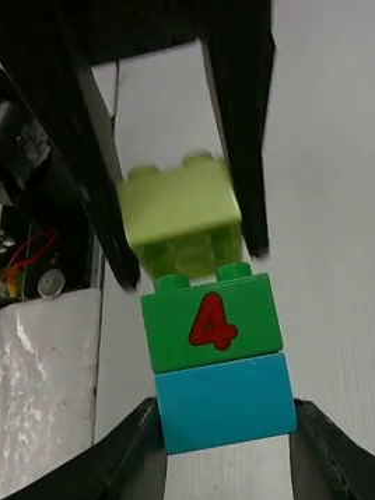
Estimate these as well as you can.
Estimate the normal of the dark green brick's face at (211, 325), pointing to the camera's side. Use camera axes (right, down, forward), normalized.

(-0.06, -0.28, -0.96)

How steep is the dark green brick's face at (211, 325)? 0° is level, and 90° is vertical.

25°

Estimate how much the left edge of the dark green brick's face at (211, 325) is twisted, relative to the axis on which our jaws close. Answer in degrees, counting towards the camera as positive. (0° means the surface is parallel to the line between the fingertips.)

2

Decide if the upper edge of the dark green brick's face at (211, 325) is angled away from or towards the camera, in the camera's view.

away

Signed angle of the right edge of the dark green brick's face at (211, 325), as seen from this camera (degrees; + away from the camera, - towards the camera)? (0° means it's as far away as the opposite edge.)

-1

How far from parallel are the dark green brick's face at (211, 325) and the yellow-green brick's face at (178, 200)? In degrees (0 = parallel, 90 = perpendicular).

4°

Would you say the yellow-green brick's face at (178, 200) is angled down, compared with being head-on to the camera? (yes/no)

no

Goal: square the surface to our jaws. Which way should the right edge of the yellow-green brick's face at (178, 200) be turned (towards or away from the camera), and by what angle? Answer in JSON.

{"turn": "away", "degrees": 2}

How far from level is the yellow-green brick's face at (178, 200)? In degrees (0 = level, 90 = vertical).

21°

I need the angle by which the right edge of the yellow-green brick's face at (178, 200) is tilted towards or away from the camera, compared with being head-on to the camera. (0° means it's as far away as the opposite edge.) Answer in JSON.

{"direction": "towards", "degrees": 8}

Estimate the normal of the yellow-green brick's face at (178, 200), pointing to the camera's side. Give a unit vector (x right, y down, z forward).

(-0.12, -0.30, -0.95)

